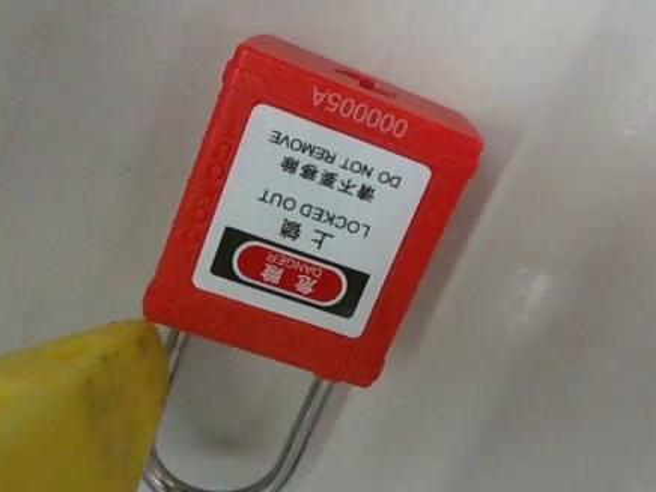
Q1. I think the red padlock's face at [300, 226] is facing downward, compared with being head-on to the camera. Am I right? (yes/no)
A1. Yes.

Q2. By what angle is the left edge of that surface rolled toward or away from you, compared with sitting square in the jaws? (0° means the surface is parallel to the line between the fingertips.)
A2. Toward me by 7°.

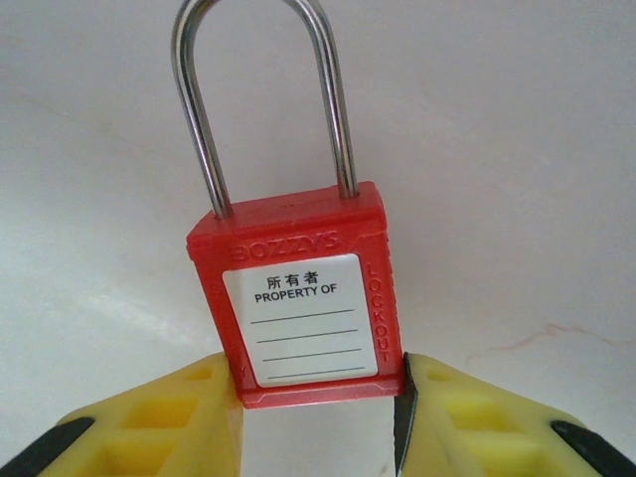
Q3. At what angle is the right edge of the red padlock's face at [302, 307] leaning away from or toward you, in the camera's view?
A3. Toward me by 4°.

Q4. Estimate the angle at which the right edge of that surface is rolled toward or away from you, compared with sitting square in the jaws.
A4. Toward me by 1°.

